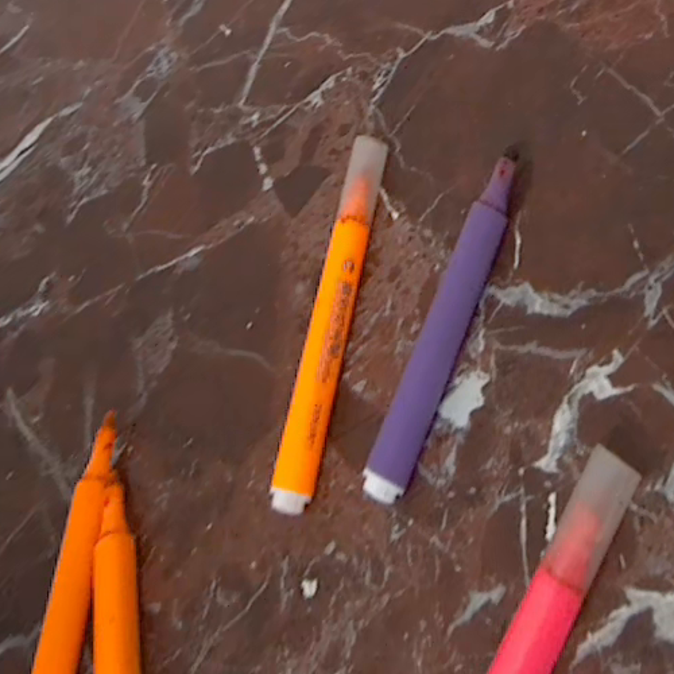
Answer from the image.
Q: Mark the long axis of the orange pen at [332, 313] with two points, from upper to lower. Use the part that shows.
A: [371, 137] and [287, 514]
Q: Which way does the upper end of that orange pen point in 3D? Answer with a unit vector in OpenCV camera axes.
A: (0.22, -0.95, 0.22)
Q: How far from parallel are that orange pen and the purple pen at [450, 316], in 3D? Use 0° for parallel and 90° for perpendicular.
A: 17°
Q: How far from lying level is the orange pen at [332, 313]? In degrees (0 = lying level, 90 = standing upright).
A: 0°
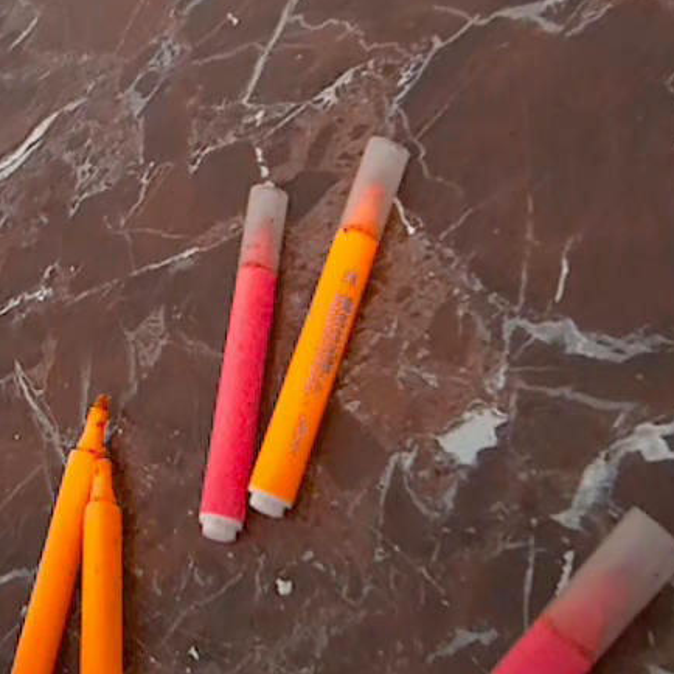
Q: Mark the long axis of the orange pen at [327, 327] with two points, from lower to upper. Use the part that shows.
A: [263, 513] and [391, 141]
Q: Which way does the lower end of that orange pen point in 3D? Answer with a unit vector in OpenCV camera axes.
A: (-0.33, 0.91, -0.25)
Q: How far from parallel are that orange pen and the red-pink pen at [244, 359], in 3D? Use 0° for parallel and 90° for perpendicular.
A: 16°
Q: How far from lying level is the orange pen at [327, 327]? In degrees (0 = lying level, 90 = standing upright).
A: 1°
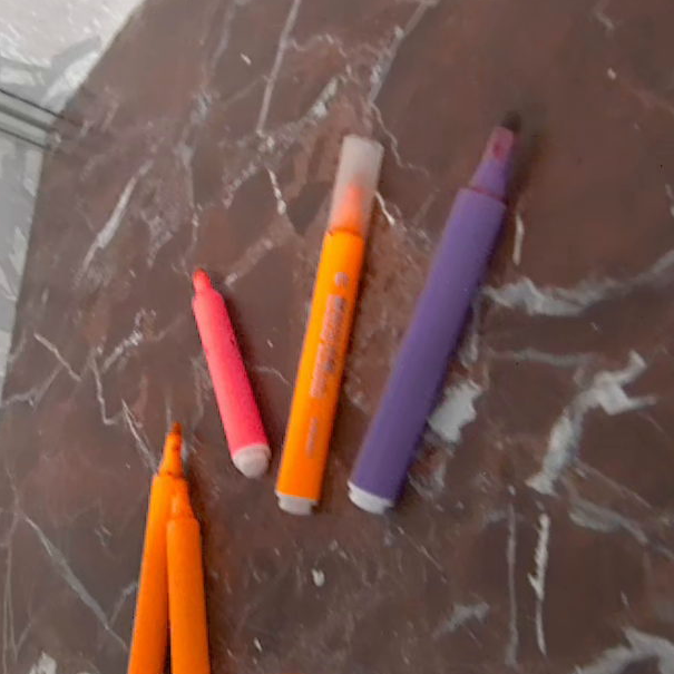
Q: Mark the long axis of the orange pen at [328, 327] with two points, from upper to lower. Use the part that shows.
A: [365, 137] and [292, 513]
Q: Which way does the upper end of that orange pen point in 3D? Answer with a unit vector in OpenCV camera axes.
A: (0.19, -0.97, 0.17)
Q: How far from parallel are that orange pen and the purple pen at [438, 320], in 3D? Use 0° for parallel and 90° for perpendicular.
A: 17°
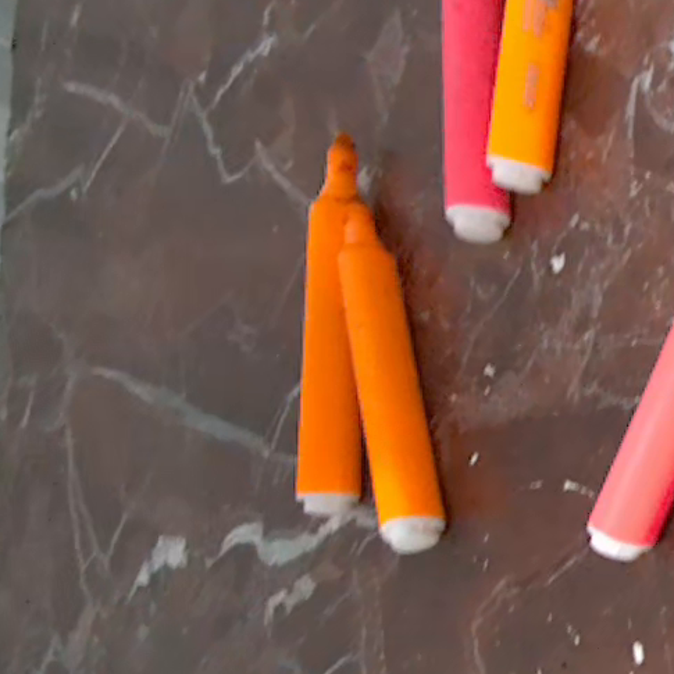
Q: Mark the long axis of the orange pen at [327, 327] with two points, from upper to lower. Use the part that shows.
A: [327, 133] and [327, 514]
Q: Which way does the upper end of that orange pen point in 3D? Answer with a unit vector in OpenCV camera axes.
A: (0.05, -0.97, 0.25)
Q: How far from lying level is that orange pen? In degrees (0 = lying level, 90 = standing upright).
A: 1°
